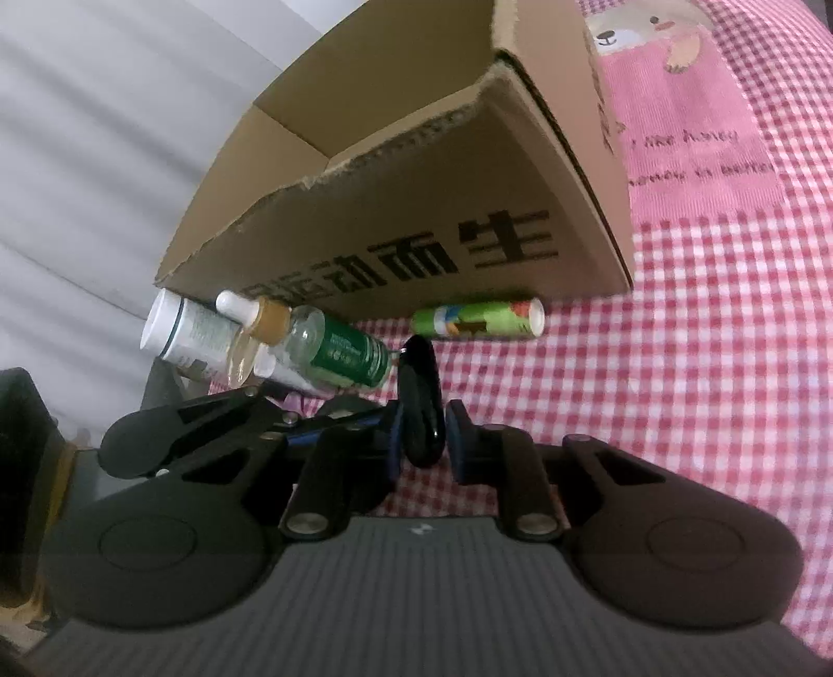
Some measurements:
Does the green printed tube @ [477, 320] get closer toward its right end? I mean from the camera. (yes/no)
yes

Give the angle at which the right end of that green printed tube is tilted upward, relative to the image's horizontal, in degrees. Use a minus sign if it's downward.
2

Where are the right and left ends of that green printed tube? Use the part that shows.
[545, 318] and [409, 323]

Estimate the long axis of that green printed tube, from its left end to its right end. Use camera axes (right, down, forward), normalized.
(0.74, -0.01, -0.67)

